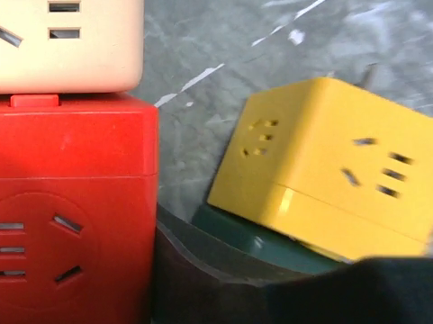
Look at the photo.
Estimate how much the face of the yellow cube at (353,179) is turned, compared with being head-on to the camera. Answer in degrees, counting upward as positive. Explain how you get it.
Normal (right, down, forward): (0.37, 0.05, -0.93)
Result: -6
